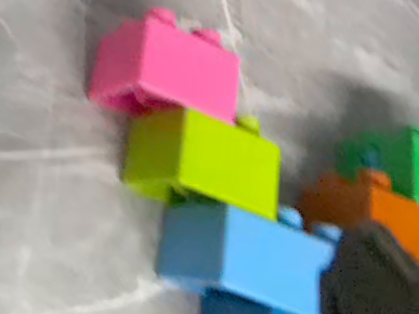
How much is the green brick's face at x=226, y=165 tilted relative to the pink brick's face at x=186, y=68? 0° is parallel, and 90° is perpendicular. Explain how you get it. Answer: Normal (right, down, forward): (0.57, -0.09, -0.82)
Other normal: (0.56, -0.10, -0.82)
Result: 1°
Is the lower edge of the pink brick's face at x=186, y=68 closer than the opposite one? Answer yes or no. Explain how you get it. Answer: Normal (right, down, forward): (0.56, -0.10, -0.82)
Result: yes
